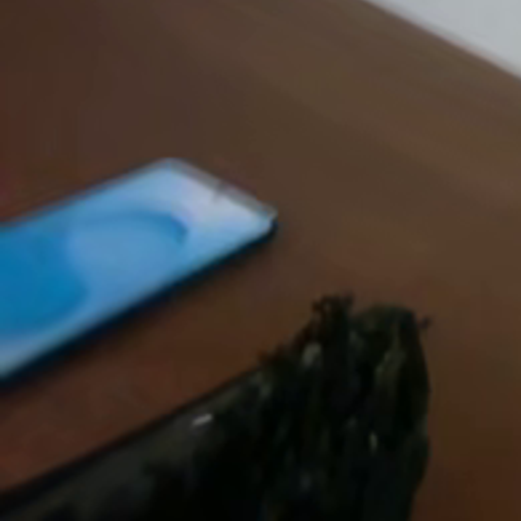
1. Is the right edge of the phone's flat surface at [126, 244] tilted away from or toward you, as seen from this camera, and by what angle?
2 deg away from me.
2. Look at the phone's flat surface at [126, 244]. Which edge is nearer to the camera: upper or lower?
The lower edge.
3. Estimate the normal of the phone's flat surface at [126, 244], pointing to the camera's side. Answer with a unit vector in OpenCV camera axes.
(0.07, -0.75, -0.66)
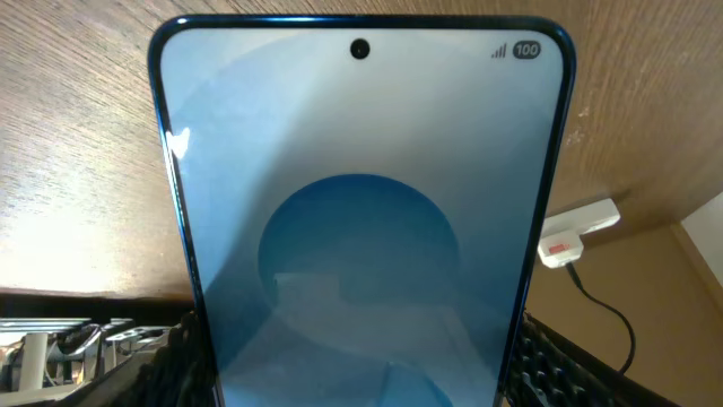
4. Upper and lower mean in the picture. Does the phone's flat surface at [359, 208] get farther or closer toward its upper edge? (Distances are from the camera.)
Closer.
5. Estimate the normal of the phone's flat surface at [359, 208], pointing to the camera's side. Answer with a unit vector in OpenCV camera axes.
(-0.01, 0.37, -0.93)
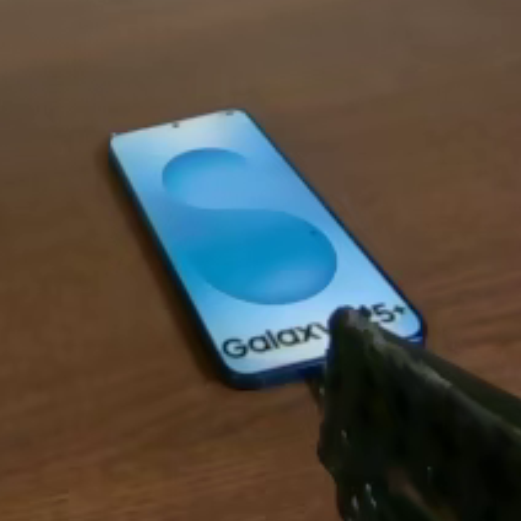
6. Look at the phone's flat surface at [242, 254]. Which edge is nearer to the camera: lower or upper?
The lower edge.
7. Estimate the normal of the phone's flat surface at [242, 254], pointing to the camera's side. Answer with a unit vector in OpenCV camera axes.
(0.04, -0.72, -0.69)
